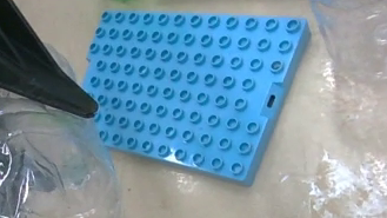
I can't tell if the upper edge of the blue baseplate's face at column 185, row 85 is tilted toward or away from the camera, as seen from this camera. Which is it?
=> Away from the camera
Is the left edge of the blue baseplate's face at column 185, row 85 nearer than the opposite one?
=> No
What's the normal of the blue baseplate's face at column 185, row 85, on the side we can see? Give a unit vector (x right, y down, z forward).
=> [-0.37, -0.39, -0.85]
